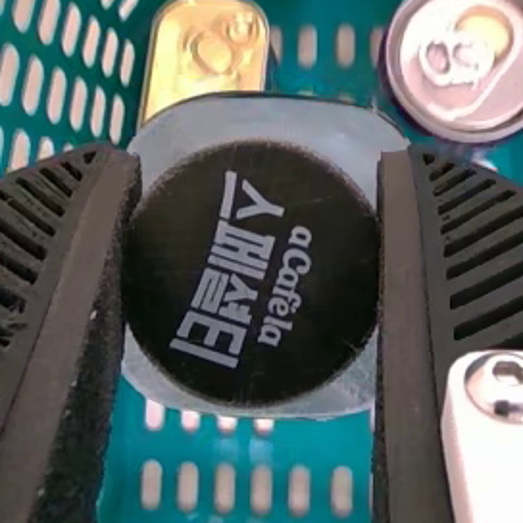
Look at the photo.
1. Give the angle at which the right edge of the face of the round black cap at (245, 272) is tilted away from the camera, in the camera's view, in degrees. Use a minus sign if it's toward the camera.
-7
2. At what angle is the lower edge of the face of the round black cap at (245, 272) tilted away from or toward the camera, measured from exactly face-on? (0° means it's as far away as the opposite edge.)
2 deg away
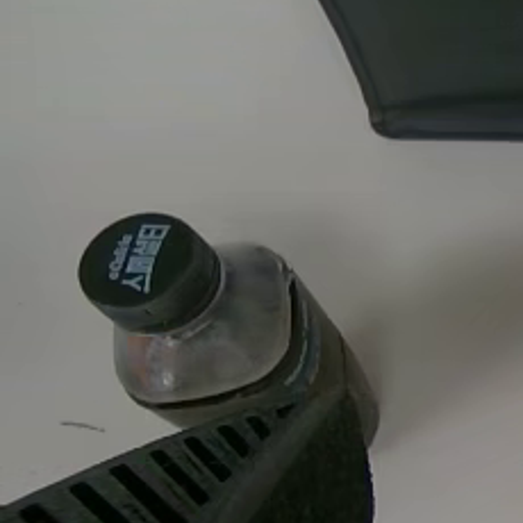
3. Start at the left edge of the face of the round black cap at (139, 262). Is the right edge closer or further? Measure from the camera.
closer
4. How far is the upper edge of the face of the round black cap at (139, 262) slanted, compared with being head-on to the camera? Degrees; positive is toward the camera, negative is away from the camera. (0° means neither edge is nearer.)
-32
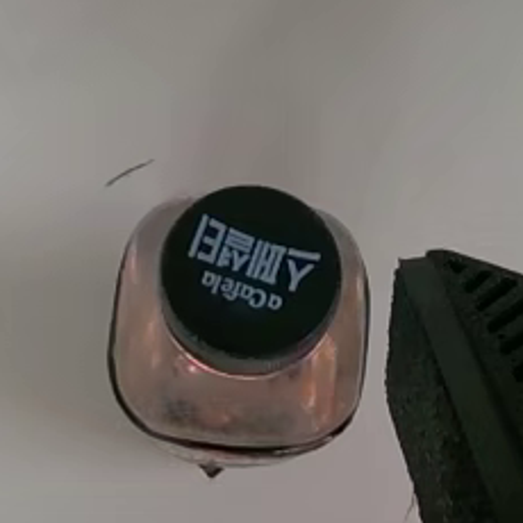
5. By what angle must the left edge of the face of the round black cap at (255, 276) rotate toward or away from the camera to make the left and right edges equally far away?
turn it 3 deg away from the camera
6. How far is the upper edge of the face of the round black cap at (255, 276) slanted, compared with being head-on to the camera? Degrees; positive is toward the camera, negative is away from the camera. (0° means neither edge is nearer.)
-13
